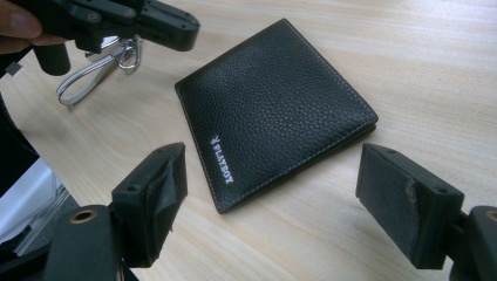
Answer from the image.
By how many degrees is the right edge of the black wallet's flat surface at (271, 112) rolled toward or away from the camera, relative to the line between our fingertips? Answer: toward the camera by 23°
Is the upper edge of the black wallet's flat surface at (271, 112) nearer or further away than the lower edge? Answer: further away
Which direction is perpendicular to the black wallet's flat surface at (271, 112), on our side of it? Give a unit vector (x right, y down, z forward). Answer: x=-0.37, y=-0.46, z=-0.81
